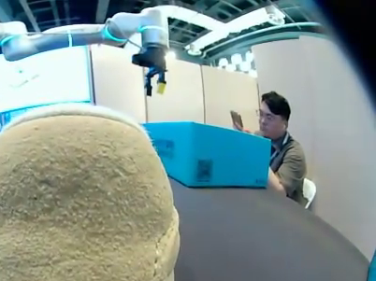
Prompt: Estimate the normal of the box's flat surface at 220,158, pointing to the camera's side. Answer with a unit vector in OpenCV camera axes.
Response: [0.53, 0.05, -0.84]

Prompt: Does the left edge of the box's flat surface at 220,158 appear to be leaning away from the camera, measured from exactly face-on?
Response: No

